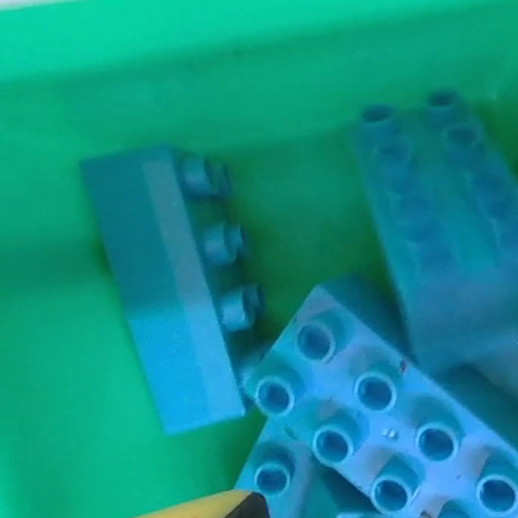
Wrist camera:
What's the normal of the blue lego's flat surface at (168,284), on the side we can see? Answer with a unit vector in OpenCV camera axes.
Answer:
[-0.19, 0.04, -0.98]
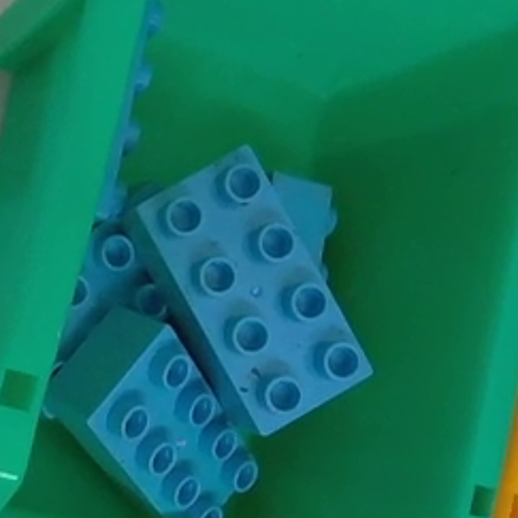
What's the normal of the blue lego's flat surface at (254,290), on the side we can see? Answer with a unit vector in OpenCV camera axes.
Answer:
[0.38, -0.10, -0.92]
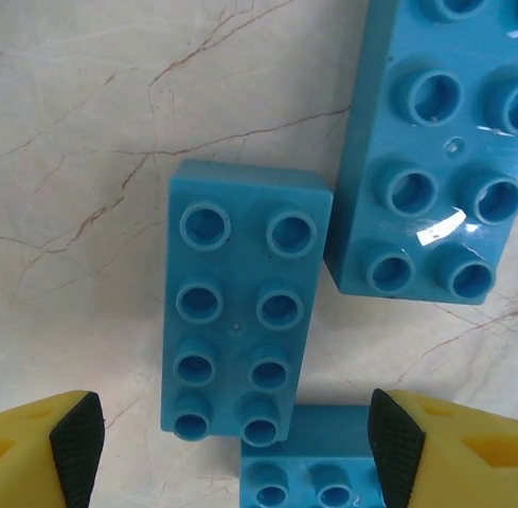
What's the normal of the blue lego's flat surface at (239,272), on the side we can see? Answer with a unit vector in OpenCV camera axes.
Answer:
[0.04, 0.38, -0.92]
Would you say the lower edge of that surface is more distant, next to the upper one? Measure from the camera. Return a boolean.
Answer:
true
